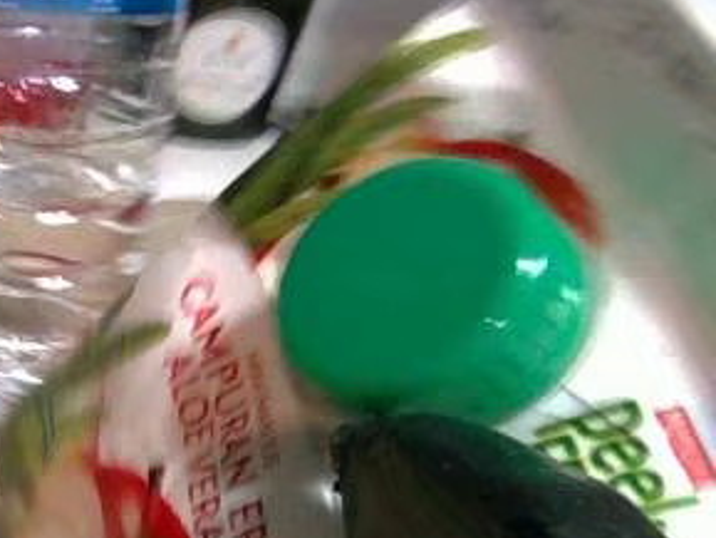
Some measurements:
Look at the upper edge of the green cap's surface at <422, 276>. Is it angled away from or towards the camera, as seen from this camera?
Away
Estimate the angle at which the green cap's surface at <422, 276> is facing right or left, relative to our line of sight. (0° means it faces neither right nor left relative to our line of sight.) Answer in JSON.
{"direction": "left", "degrees": 31}
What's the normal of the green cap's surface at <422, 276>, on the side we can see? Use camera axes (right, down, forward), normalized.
x=-0.53, y=-0.35, z=-0.77
